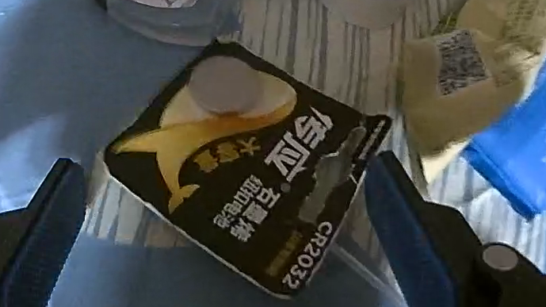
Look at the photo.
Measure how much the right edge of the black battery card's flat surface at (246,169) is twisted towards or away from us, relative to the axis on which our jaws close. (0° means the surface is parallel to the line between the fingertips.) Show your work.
Normal (right, down, forward): (0.14, -0.40, -0.91)
Line between the fingertips: (0.99, -0.01, 0.11)
Result: 2° away

